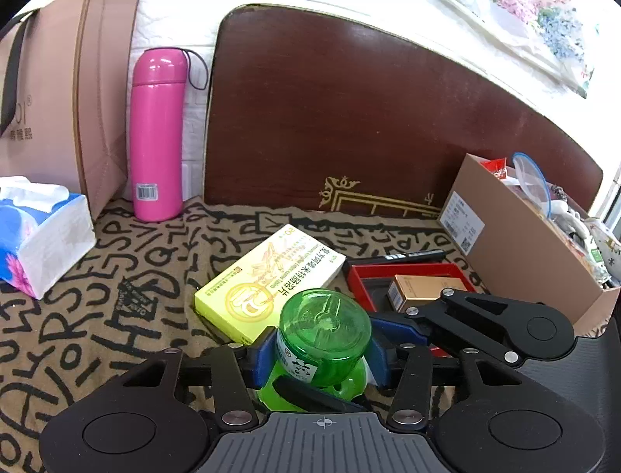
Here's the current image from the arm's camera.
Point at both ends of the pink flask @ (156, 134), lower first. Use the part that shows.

(158, 221) and (165, 47)

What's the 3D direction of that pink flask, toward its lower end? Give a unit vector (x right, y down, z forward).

x=-0.14, y=0.90, z=0.42

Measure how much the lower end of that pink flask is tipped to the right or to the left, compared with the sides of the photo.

To the left by 2 deg.

